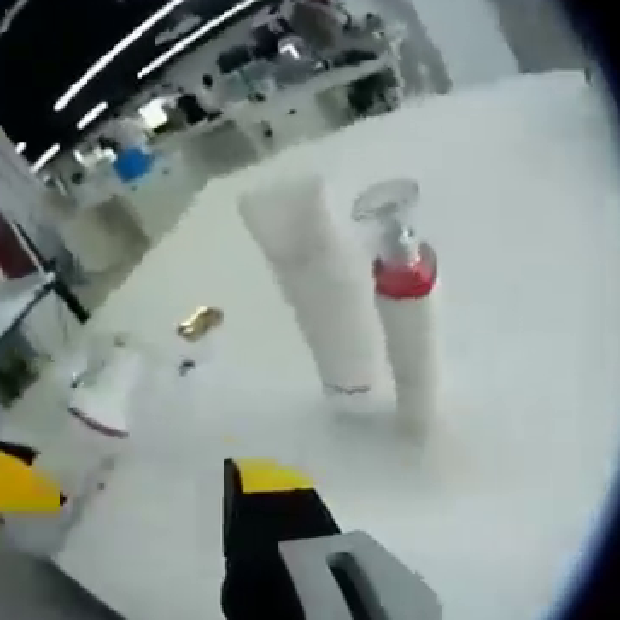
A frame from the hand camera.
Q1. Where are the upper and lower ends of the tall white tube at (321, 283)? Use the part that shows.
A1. (267, 179) and (361, 394)

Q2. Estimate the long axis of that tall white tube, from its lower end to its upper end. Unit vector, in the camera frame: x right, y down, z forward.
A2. (-0.38, -0.78, -0.49)

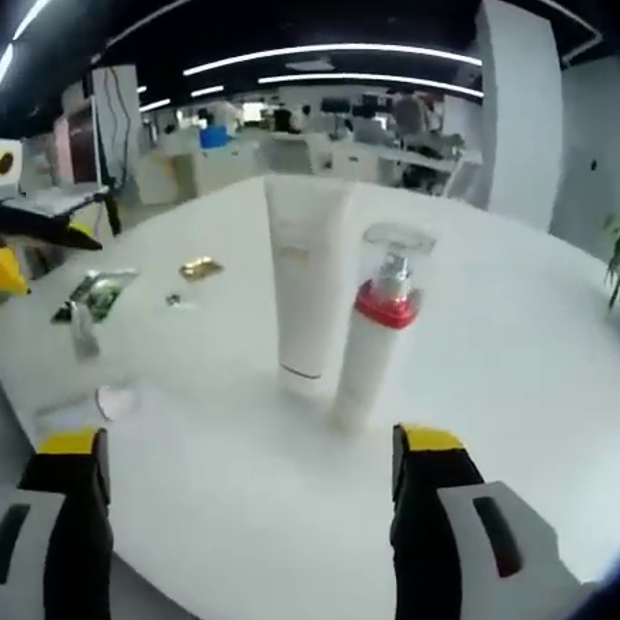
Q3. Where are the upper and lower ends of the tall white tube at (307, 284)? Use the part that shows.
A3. (309, 175) and (298, 393)

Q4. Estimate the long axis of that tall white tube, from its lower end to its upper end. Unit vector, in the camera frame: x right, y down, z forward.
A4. (0.06, -0.83, -0.55)

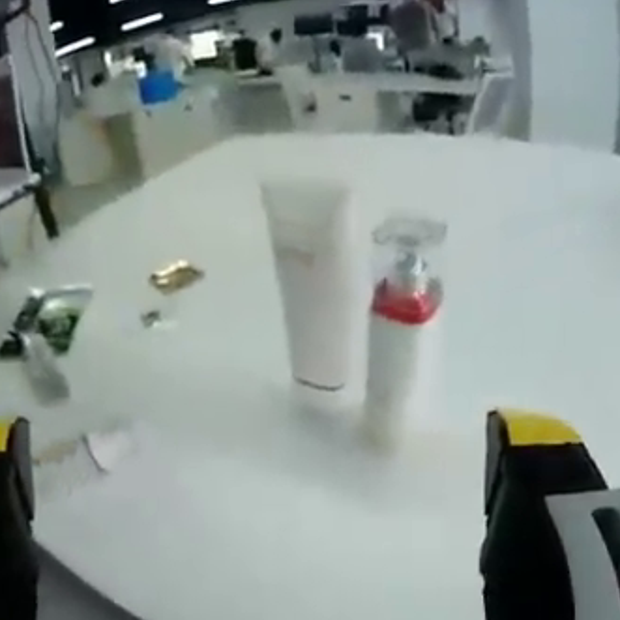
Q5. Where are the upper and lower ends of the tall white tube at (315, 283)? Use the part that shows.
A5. (306, 177) and (321, 389)

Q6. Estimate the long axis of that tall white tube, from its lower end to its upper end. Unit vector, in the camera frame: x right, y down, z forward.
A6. (-0.07, -0.83, -0.55)

